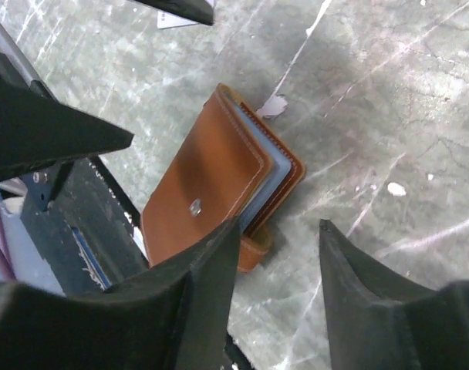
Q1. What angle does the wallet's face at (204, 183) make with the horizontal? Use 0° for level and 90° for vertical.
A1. 14 degrees

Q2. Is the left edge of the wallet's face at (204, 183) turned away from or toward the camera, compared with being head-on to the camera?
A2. away

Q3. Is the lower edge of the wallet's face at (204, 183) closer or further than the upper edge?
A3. closer

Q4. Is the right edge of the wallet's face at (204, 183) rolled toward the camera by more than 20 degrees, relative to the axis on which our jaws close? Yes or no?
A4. yes

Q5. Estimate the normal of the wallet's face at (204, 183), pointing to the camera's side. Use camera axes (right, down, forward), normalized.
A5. [-0.77, -0.16, -0.62]

